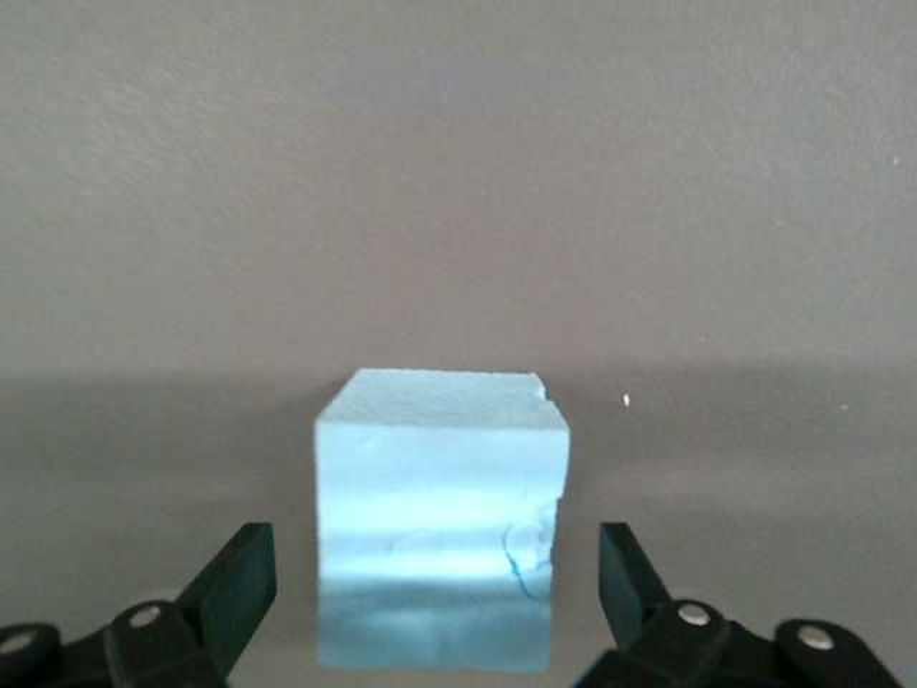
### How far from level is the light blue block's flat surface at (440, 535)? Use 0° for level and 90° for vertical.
3 degrees

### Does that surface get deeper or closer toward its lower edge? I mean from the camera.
Deeper

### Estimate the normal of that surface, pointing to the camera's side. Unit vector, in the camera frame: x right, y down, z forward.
x=0.01, y=0.09, z=-1.00

